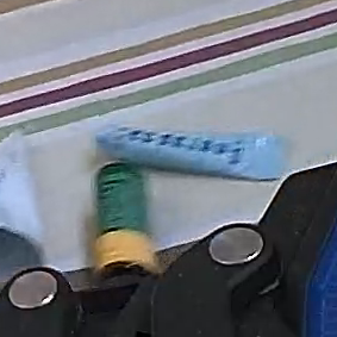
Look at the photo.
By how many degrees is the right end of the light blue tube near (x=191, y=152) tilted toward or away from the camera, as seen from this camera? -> 18° toward.
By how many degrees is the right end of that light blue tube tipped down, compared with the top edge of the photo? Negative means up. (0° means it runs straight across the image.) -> 6
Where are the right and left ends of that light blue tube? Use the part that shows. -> (x=287, y=160) and (x=96, y=141)
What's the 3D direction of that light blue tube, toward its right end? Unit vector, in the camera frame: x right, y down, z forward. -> (0.94, 0.07, -0.33)
